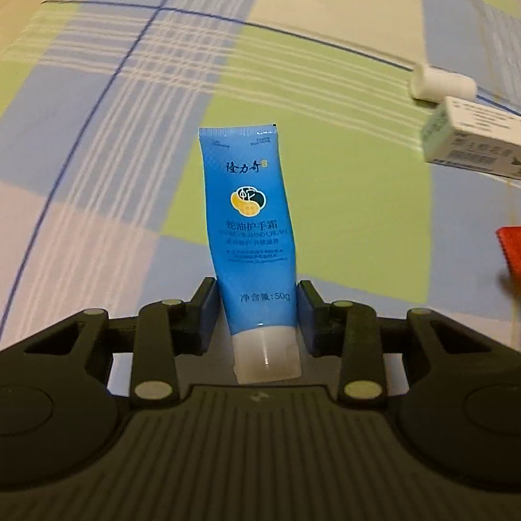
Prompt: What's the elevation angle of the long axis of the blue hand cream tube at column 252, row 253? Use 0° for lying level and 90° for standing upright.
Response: 1 degree

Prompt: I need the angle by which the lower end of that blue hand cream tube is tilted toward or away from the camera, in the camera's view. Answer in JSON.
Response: {"direction": "toward", "degrees": 16}

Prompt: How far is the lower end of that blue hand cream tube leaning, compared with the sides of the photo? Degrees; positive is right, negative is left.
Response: 7

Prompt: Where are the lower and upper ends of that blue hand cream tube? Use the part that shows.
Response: column 268, row 381 and column 237, row 123

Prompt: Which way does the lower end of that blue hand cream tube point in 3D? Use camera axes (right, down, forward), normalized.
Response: [0.12, 0.97, -0.22]

